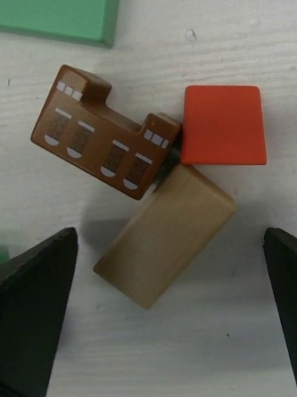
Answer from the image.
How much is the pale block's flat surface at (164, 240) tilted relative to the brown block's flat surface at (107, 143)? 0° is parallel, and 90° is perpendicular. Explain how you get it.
Normal (right, down, forward): x=-0.15, y=0.26, z=-0.95
Other normal: x=-0.12, y=0.25, z=-0.96
Result: 2 degrees
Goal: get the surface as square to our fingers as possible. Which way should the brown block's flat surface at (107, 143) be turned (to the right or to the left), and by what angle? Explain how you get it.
Normal (right, down, forward): x=-0.12, y=0.25, z=-0.96
Fingers: x=0.05, y=-0.79, z=0.62
Result: turn it right by 3 degrees
